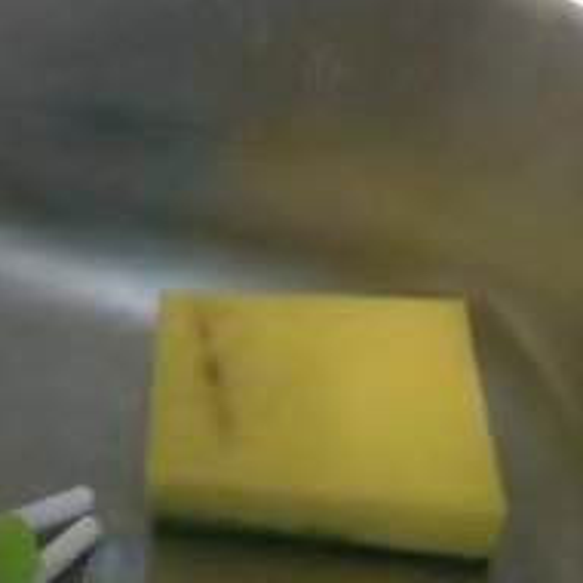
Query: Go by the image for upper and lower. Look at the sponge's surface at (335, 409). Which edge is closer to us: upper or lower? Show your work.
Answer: Normal (right, down, forward): (0.03, -0.58, -0.81)
Result: Lower.
